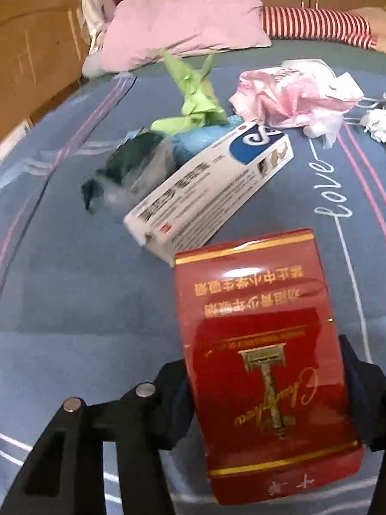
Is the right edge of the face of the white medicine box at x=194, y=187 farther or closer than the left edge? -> Closer.
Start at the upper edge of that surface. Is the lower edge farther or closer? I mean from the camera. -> Closer.
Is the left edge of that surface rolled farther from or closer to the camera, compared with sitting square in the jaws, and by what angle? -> Closer to the camera by 1 degree.
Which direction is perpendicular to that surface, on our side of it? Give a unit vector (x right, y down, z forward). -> (-0.21, -0.56, -0.80)
